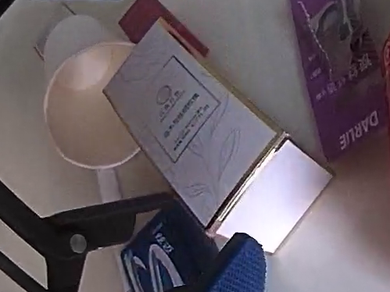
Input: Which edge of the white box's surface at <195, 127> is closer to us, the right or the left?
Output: The right edge
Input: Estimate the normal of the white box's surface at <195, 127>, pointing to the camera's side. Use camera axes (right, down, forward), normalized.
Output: [-0.62, -0.34, -0.71]
